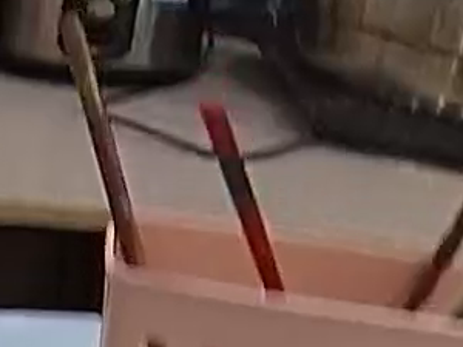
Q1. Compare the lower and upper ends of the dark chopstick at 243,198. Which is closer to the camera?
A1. the upper end

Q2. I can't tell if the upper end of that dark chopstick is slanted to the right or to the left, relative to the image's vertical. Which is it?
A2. to the left

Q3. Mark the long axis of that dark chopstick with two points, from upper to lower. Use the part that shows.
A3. 209,100 and 276,296

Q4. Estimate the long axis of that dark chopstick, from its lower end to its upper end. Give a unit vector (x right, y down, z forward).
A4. x=-0.27, y=-0.81, z=-0.53

